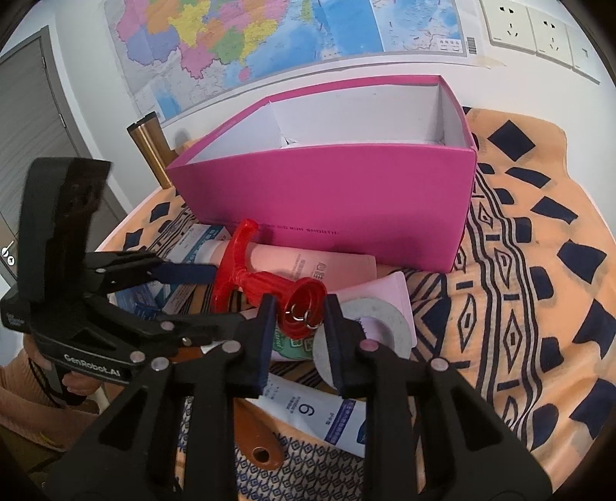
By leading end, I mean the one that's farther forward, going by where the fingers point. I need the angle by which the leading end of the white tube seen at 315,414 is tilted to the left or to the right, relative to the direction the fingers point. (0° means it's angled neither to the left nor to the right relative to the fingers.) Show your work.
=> Ends: left 258,387; right 375,434
Axis, right to left (right, down, forward): (-0.90, -0.25, 0.35)
Fingers: (-0.04, -0.29, 0.96)
Result: 63° to the left
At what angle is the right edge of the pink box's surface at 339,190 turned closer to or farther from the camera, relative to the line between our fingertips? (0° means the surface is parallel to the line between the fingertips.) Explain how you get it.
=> Normal (right, down, forward): (-0.40, 0.74, -0.53)
Line between the fingertips: (1.00, 0.00, 0.04)
Result: 25° closer to the camera
